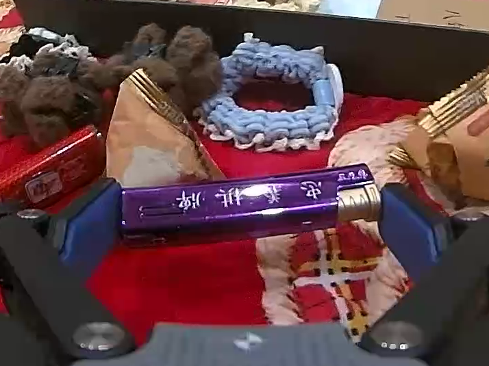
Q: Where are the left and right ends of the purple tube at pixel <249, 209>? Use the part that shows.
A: <118, 220> and <378, 192>
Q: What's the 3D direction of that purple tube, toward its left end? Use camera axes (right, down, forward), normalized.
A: [-0.99, 0.10, -0.14]
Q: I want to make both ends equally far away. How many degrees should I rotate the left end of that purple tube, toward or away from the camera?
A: turn it away from the camera by 9°
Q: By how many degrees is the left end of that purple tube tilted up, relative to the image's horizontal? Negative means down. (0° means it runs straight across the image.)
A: -6
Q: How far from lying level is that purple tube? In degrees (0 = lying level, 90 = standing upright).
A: 10°
